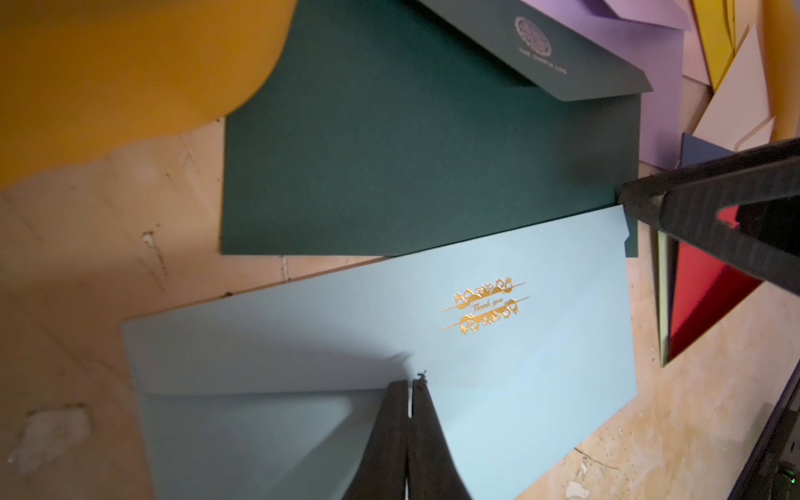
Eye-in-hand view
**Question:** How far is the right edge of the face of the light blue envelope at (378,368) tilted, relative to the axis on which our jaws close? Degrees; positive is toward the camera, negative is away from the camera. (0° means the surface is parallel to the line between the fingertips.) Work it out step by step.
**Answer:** Normal (right, down, forward): [0.44, 0.05, -0.90]
Line between the fingertips: [1.00, 0.00, -0.01]
Result: -26

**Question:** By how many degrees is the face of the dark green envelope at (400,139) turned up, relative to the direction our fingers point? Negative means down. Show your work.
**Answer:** Normal (right, down, forward): [0.44, 0.06, -0.90]
Fingers: [0.01, -0.48, 0.88]
Result: 25

